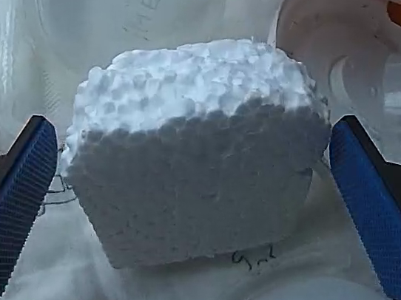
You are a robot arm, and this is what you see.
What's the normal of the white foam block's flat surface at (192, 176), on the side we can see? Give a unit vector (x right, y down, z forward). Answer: (0.22, 0.73, -0.65)
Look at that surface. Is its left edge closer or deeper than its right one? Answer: Closer.
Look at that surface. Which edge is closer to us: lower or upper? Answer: Upper.
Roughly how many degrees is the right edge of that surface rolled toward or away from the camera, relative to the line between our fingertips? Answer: Away by 11°.
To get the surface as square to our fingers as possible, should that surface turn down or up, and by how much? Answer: Turn it up by 14°.
